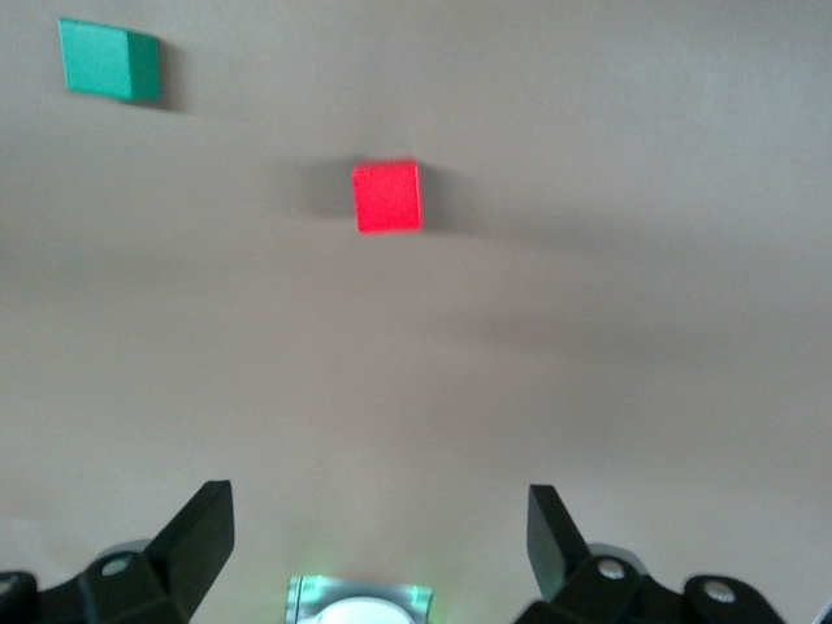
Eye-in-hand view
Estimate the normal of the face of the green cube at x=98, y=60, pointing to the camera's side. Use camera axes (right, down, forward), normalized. x=0.05, y=0.41, z=-0.91
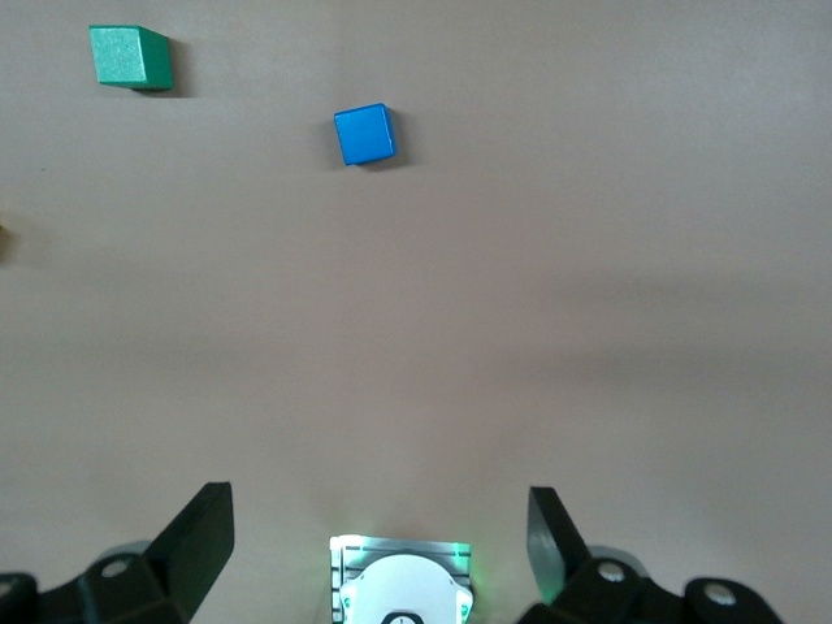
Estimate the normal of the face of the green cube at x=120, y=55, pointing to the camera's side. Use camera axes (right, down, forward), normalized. x=-0.03, y=0.33, z=-0.94
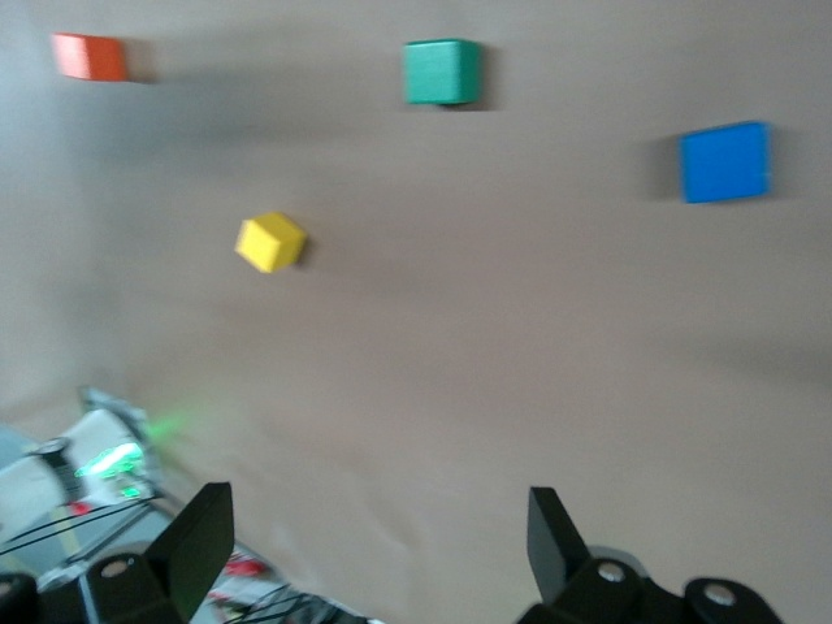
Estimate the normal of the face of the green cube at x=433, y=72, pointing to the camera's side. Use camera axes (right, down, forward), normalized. x=-0.44, y=0.39, z=-0.81
